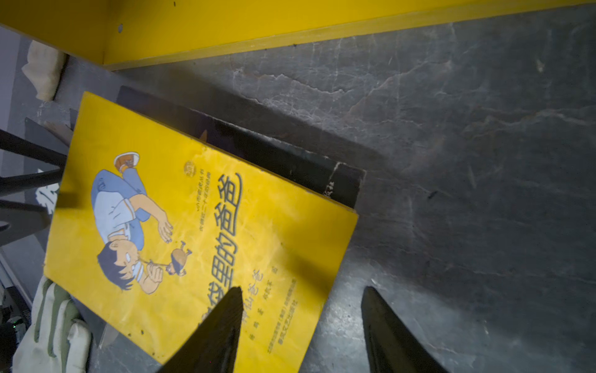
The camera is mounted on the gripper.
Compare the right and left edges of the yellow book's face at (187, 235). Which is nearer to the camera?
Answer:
the right edge
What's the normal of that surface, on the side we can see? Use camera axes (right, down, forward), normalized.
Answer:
x=-0.29, y=0.06, z=-0.96
